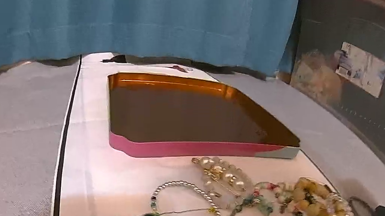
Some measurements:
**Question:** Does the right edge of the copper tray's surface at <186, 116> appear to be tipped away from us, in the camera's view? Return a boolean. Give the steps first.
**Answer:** Normal (right, down, forward): x=0.19, y=-0.92, z=-0.35
Result: true

